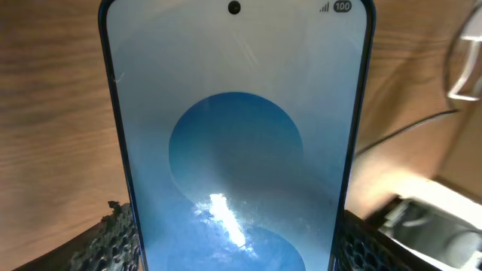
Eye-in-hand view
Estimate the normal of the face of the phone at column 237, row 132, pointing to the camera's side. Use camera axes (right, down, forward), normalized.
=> (0.01, 0.31, -0.95)
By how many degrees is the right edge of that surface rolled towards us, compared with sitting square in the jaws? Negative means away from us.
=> -1
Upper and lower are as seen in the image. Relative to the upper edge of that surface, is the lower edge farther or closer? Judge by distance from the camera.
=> Farther
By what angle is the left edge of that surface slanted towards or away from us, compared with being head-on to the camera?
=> 0 degrees
